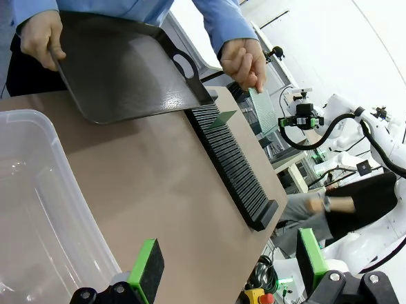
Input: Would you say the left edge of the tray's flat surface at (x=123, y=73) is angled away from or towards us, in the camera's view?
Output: Towards.
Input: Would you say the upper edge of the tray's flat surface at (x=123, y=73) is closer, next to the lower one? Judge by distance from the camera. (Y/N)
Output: N
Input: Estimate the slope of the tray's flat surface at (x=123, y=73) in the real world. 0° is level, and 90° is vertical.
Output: 2 degrees.
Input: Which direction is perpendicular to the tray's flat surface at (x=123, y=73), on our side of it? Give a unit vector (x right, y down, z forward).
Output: (0.74, -0.45, -0.50)
